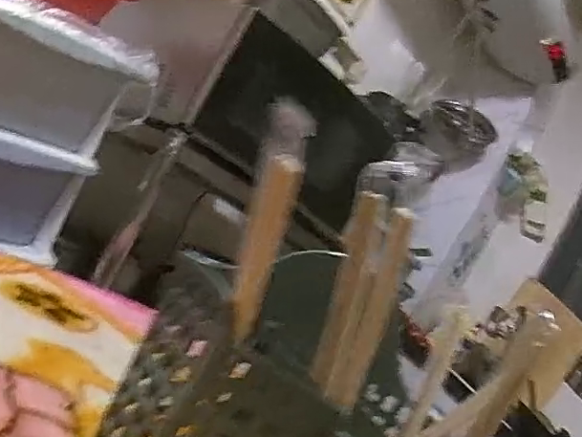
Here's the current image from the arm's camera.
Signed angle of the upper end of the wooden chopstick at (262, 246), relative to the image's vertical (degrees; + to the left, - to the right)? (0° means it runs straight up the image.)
-16
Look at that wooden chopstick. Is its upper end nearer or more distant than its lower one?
nearer
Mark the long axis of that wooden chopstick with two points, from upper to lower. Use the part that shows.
(286, 154) and (234, 338)
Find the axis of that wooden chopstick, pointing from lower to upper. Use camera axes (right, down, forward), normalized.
(0.30, -0.84, -0.45)
